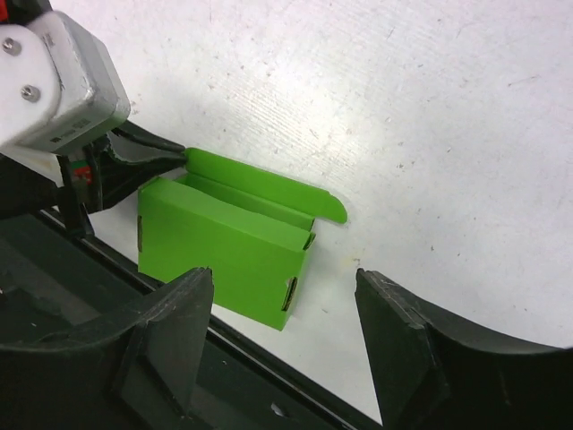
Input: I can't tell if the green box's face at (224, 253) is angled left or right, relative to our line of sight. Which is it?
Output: Left.
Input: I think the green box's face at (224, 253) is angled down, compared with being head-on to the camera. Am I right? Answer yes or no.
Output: Yes.
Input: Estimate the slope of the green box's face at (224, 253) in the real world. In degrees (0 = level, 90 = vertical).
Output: 24°.
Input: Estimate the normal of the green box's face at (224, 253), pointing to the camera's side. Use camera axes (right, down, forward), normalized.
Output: (-0.29, 0.38, -0.88)
